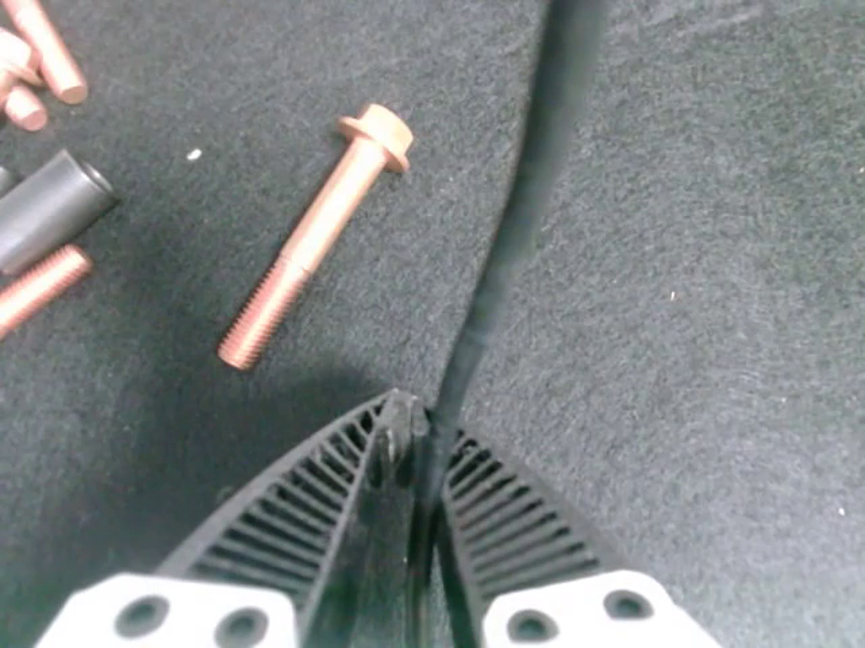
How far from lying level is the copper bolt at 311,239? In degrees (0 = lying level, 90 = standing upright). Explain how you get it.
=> Ends: upper 394,115; lower 228,364
Axis, lower to upper (right, down, forward): x=0.53, y=-0.84, z=0.08
Up: x=-0.13, y=-0.24, z=-0.96
Result: 3 deg
